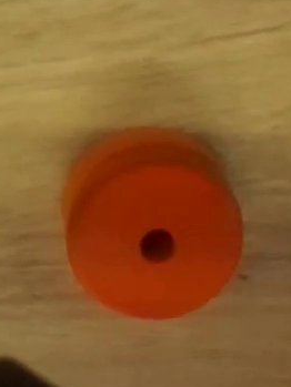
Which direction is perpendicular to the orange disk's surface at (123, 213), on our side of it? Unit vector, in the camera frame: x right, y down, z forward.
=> [0.15, 0.34, -0.93]
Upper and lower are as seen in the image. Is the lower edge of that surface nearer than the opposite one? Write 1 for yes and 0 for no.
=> 0
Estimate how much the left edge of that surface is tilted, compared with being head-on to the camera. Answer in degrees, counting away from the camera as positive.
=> -8
